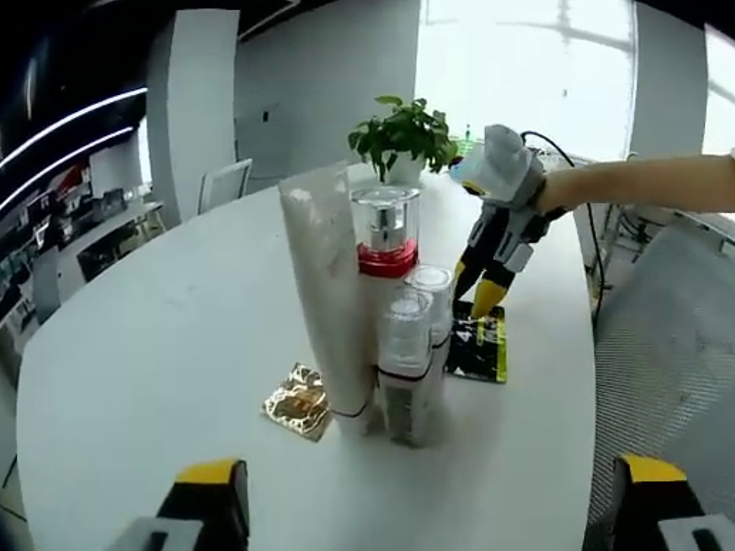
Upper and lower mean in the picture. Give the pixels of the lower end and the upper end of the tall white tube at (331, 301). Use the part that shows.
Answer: (361, 434) and (315, 167)
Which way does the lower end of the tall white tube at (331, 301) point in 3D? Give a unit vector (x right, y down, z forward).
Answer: x=0.09, y=0.91, z=0.40
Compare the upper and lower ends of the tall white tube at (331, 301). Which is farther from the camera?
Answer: Lower
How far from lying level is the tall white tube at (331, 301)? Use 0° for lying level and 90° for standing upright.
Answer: 86 degrees
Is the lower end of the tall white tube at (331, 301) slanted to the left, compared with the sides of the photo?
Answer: No
